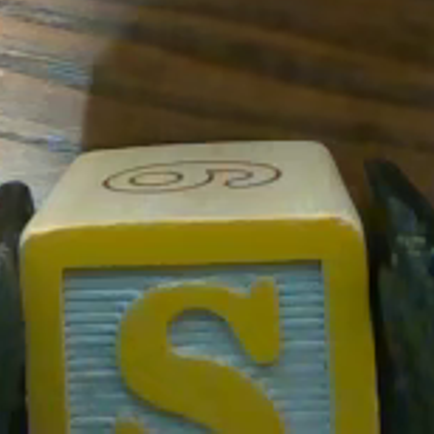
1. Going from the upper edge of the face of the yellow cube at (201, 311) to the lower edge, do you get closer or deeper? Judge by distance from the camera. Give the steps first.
Normal (right, down, forward): [0.01, 0.27, -0.96]
Result: deeper
